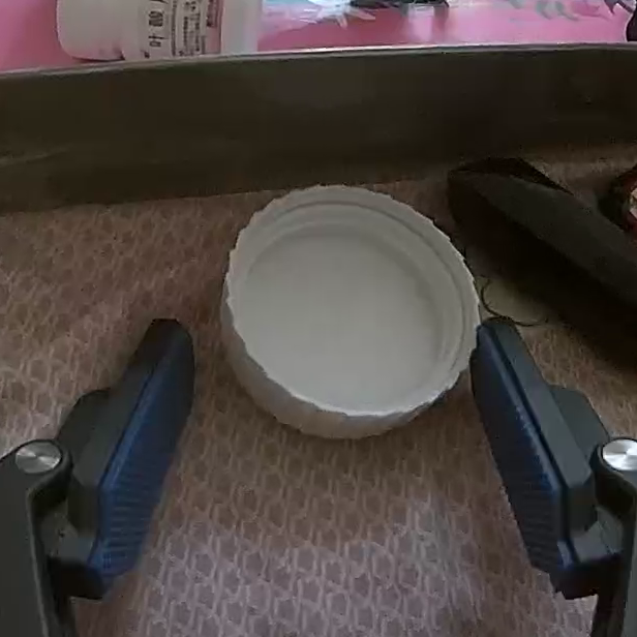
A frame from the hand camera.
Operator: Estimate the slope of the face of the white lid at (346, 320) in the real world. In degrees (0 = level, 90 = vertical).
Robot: 4 degrees
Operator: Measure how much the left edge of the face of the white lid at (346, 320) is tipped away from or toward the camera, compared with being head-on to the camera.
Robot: 11 degrees toward
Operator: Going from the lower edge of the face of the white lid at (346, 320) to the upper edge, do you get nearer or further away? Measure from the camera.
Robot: Further away
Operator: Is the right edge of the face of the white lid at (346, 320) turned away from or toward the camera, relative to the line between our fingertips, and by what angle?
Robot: 8 degrees away
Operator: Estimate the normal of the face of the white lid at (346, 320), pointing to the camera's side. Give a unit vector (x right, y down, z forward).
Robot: [0.14, -0.46, -0.88]
